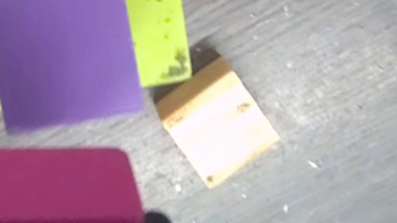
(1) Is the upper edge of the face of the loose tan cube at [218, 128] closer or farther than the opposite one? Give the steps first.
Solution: Normal (right, down, forward): [0.22, 0.39, -0.89]
Result: Closer
